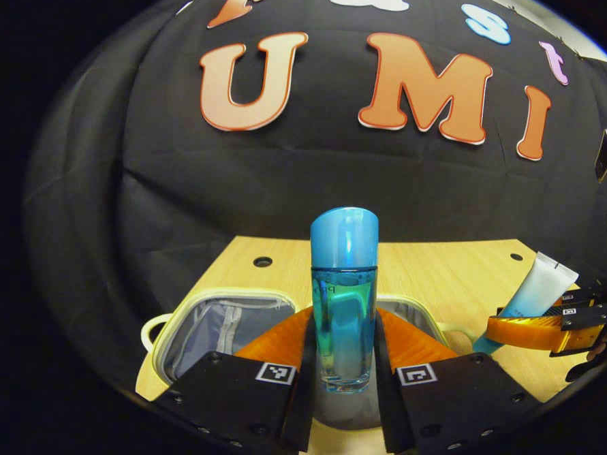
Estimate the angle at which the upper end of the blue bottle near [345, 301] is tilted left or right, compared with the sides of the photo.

Left by 2°.

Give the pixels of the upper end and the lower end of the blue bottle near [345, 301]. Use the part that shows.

[342, 207] and [348, 392]

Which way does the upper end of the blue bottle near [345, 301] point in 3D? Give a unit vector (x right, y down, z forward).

[-0.01, -1.00, 0.02]

